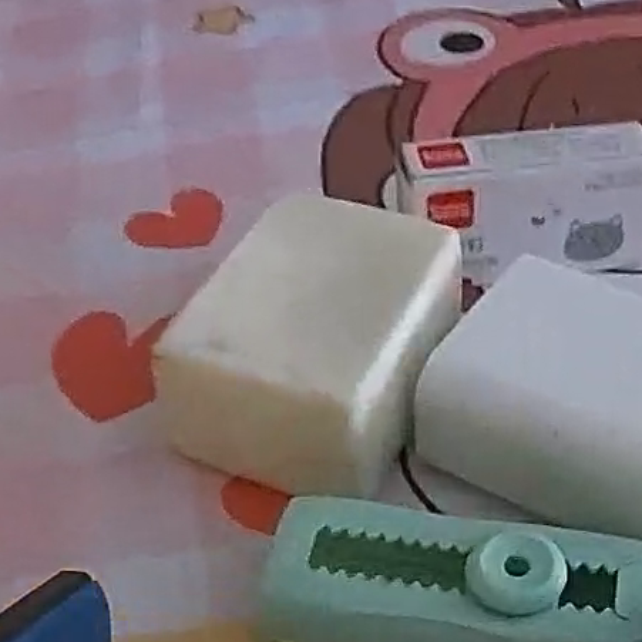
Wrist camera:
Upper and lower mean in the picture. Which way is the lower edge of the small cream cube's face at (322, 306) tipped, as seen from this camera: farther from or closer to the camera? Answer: closer
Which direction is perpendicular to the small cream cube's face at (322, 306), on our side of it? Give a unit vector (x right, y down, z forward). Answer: (-0.08, -0.71, -0.70)
